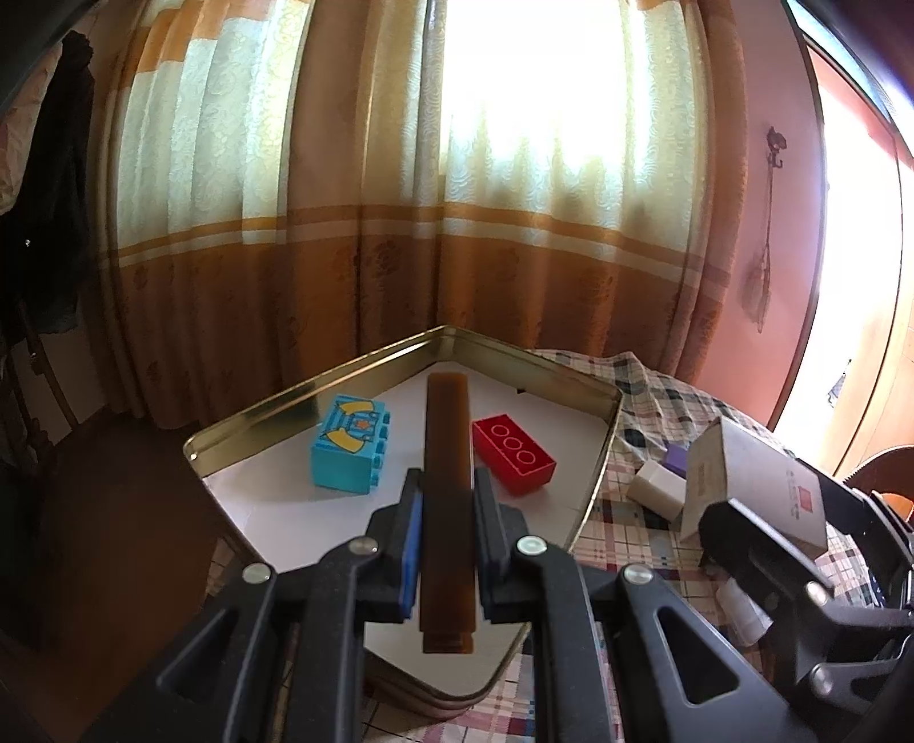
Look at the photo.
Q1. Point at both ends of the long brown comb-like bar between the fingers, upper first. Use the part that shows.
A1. (450, 372) and (448, 654)

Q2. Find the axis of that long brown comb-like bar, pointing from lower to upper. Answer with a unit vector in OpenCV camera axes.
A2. [-0.01, -0.77, 0.63]

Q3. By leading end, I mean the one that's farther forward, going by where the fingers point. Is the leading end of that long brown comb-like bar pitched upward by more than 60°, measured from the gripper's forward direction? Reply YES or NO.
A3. NO

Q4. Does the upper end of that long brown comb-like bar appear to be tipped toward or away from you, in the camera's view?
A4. Away

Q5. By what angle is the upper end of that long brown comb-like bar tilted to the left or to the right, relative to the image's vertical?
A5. 0°

